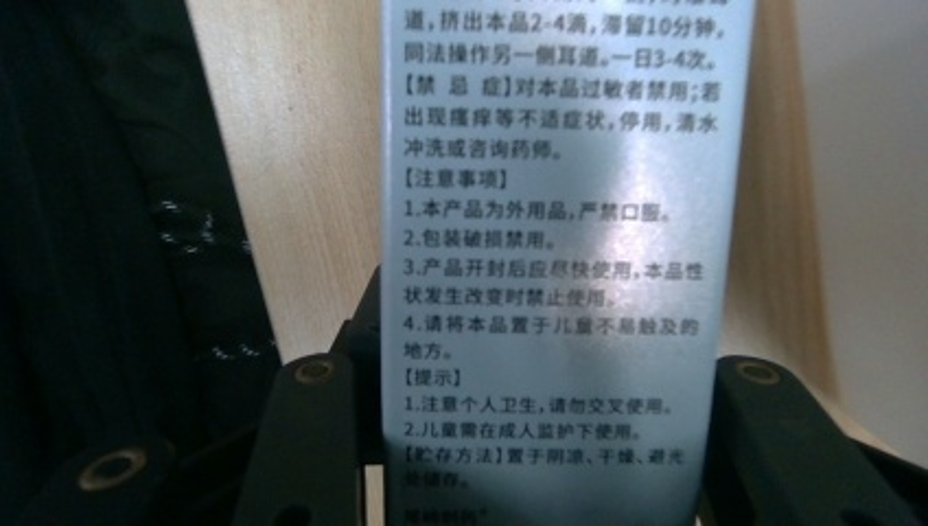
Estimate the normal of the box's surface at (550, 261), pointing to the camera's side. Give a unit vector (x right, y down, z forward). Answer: [0.00, 0.15, -0.99]
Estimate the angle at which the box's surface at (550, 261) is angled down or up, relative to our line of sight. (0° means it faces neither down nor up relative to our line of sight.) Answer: down by 8°
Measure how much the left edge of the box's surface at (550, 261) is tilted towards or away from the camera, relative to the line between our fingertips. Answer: 0°
